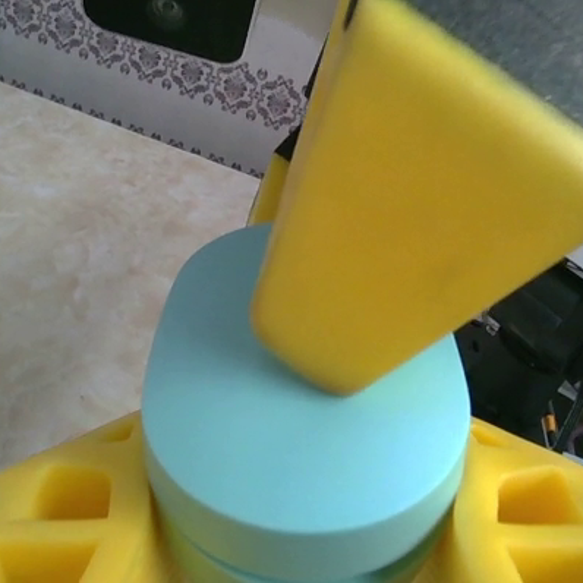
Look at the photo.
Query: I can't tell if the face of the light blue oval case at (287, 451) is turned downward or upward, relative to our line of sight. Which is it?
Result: Upward.
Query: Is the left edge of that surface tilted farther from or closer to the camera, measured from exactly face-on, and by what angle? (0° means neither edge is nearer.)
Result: 4° closer to the camera.
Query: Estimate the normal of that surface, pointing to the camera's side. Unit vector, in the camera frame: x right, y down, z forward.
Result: [0.07, -0.71, -0.70]
